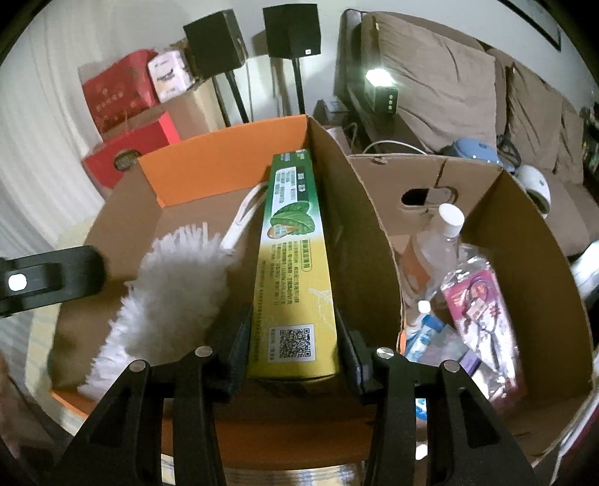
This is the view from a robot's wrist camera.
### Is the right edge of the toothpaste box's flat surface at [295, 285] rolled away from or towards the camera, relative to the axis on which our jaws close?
Towards the camera.

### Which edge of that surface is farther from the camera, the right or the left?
The left edge.

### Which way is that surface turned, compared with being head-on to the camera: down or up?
Up.

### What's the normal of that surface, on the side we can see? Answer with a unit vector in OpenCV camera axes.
[-0.14, -0.69, -0.71]

